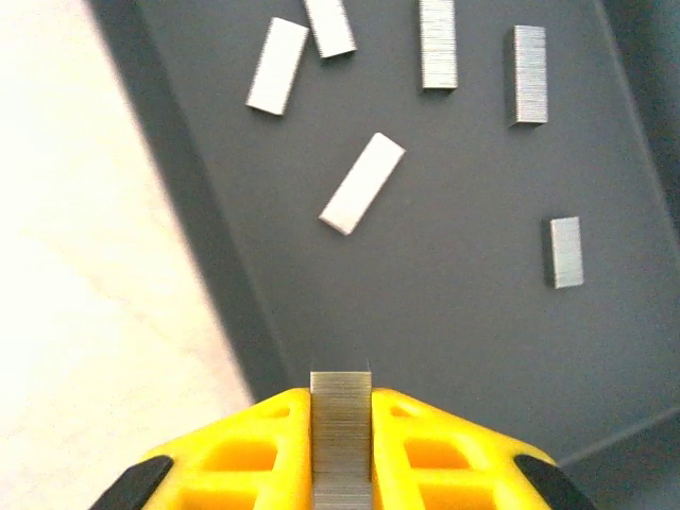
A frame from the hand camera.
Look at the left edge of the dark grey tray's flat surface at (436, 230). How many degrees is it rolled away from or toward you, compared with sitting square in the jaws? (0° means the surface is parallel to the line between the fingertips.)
Toward me by 6 degrees
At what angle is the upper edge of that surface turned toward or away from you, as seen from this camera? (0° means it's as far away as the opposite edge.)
0 degrees
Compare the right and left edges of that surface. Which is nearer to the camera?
The left edge
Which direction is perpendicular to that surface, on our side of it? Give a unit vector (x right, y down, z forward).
(0.11, 0.05, -0.99)
